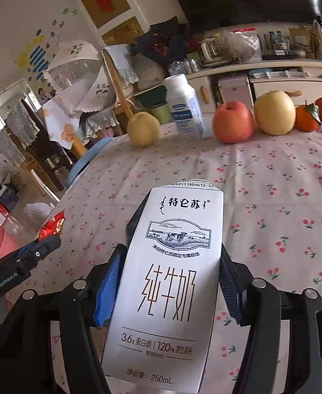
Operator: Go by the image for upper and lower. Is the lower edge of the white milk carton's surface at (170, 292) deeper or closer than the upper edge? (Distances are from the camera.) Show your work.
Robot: Normal (right, down, forward): x=-0.09, y=-0.62, z=-0.78
Result: closer
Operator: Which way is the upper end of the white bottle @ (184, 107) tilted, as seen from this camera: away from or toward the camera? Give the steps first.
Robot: Ends: upper (174, 75); lower (193, 140)
Axis, lower to upper (right, down, forward): x=-0.31, y=-0.75, z=-0.58
Result: toward
